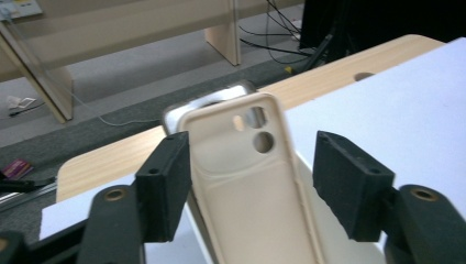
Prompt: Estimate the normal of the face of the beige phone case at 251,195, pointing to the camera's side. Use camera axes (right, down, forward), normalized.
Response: x=0.16, y=0.00, z=-0.99

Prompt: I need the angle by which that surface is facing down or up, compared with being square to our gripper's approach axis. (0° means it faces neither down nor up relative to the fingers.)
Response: 17° up

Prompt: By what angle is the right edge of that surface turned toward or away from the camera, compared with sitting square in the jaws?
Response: 9° away

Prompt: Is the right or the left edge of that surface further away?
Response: right

